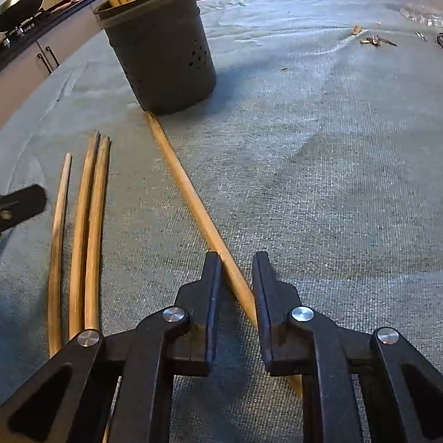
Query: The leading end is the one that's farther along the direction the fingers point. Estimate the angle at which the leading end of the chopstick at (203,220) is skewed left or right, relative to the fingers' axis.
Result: 30 degrees left
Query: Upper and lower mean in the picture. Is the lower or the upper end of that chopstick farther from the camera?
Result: The upper end
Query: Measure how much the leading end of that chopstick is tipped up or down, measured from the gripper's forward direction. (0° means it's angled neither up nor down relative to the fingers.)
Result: 31 degrees up
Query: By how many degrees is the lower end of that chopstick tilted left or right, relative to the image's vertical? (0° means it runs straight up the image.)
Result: 28 degrees right
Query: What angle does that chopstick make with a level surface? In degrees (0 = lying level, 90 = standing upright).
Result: 1 degree
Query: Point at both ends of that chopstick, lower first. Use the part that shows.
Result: (263,325) and (148,111)
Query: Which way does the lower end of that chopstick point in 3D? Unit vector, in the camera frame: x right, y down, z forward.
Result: x=0.42, y=0.71, z=-0.56
